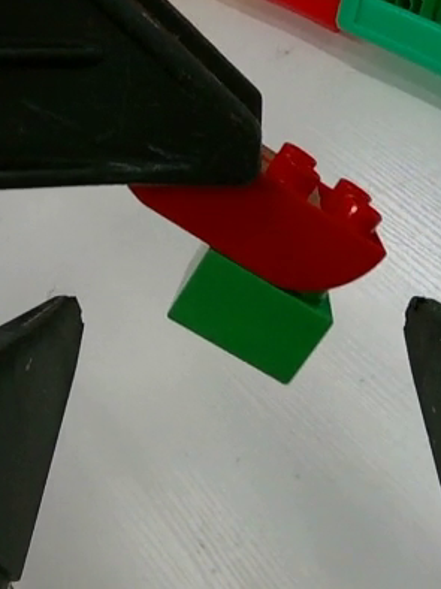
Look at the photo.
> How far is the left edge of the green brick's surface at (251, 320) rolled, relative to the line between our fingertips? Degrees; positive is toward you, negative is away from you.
-6
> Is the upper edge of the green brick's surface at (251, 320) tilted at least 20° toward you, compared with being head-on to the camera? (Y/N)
Y
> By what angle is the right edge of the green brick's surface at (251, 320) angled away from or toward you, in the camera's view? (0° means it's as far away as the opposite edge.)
6° toward.
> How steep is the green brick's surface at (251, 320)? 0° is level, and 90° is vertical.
45°.
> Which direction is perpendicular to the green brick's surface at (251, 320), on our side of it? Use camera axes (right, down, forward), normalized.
(-0.14, 0.45, -0.88)
